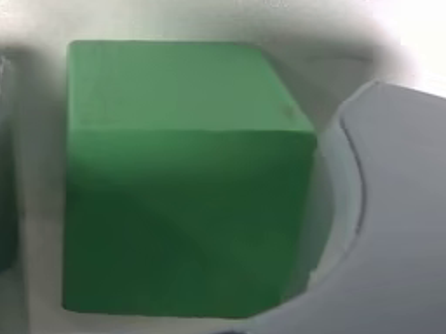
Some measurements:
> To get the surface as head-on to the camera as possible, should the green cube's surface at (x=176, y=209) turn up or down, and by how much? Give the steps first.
Normal (right, down, forward): x=0.16, y=0.39, z=-0.91
Result: turn it up by 27°
